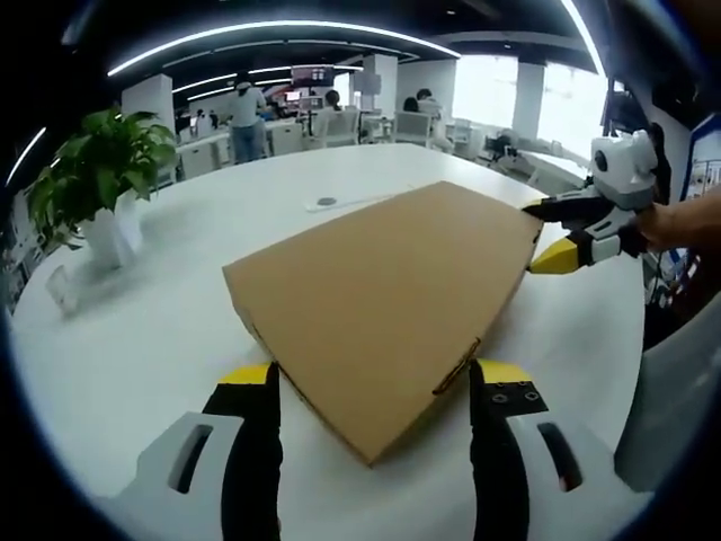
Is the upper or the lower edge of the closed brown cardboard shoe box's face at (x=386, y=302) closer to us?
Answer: Lower
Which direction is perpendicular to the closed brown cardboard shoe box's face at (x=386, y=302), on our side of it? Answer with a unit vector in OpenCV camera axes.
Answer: (0.02, -0.75, -0.66)
